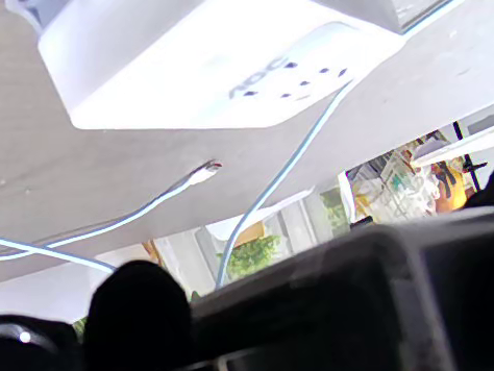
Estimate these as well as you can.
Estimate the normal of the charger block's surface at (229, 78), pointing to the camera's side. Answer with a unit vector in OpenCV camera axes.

(0.41, 0.90, -0.17)

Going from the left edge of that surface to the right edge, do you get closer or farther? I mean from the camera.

farther

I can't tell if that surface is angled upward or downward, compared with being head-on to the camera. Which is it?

down

